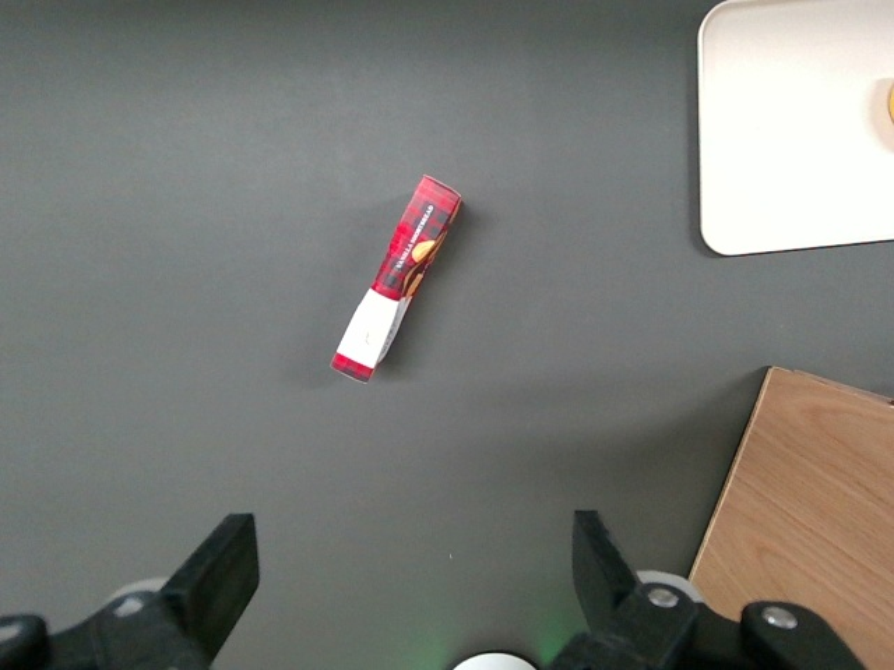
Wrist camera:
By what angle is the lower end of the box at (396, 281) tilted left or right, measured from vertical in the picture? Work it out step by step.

Ends: lower (348, 376); upper (444, 184)
Result: 26 deg left

